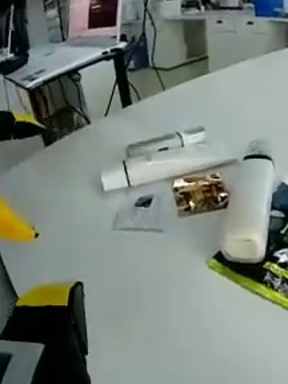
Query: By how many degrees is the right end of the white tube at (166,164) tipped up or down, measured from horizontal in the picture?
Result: 13° up
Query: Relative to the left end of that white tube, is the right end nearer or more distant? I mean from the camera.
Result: more distant
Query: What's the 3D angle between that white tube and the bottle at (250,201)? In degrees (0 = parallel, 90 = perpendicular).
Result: 52°
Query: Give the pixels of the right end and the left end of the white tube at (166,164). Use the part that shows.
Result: (232,149) and (100,179)
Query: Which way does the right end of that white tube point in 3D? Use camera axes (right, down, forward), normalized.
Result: x=0.96, y=-0.24, z=0.11
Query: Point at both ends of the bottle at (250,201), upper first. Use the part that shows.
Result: (262,140) and (239,261)
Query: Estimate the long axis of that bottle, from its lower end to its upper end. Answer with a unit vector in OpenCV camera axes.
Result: x=0.41, y=-0.66, z=0.63
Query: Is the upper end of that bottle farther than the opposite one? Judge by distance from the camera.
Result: yep
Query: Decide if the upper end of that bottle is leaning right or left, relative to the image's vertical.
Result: right
